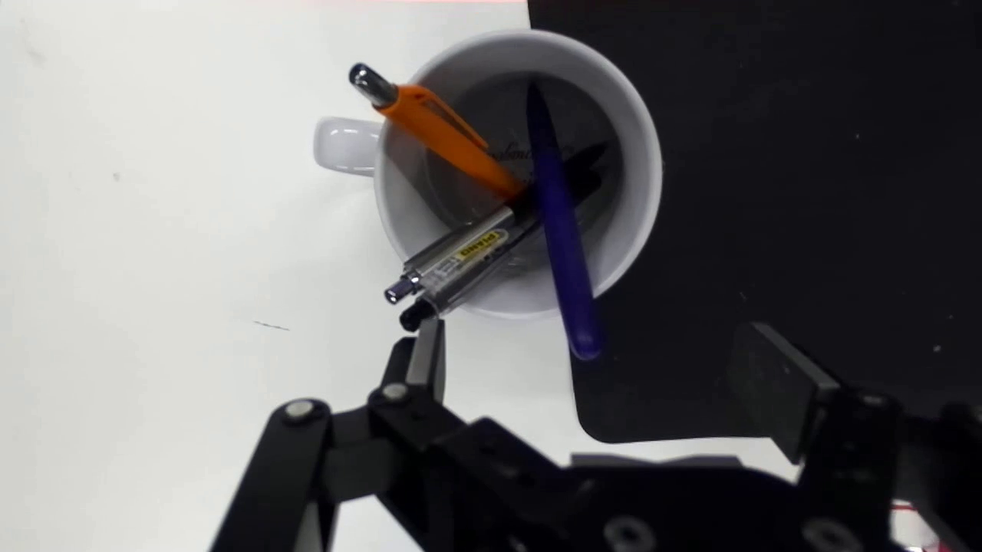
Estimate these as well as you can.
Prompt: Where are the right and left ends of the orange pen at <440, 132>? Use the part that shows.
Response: <519, 192> and <354, 66>

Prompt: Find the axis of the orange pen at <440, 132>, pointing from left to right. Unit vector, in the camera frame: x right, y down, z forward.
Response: (0.52, 0.23, 0.83)

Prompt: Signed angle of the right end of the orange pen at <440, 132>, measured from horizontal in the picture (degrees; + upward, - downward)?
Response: -37

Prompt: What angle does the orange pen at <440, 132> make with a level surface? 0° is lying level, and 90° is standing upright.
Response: 53 degrees

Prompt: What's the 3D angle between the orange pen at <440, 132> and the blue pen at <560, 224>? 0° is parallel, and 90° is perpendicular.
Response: 74 degrees

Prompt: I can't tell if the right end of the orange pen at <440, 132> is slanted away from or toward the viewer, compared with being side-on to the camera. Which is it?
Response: Away from the viewer

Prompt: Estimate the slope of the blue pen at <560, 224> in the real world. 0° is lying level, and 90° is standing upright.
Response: 50 degrees

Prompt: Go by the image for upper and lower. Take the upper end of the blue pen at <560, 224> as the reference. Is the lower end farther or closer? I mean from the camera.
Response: Closer

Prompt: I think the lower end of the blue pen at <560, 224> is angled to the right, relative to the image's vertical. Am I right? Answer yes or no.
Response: Yes

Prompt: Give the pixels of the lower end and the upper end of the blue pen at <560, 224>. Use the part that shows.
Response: <589, 360> and <530, 84>

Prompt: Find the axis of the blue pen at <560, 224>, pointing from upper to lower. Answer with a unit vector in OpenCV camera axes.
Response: (0.08, 0.79, -0.61)

